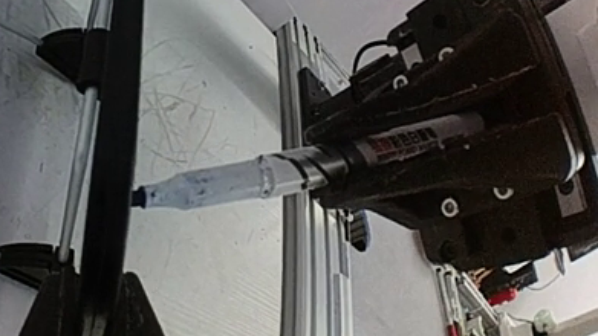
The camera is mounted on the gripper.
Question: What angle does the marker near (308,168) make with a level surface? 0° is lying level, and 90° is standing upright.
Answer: 29 degrees

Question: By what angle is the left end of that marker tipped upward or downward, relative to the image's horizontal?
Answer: 13 degrees downward

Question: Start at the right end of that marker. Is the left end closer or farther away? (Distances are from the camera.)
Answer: Closer

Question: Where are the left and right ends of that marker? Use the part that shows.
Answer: (132,202) and (482,119)

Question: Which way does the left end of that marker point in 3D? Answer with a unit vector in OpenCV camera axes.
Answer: x=-0.79, y=0.16, z=-0.59

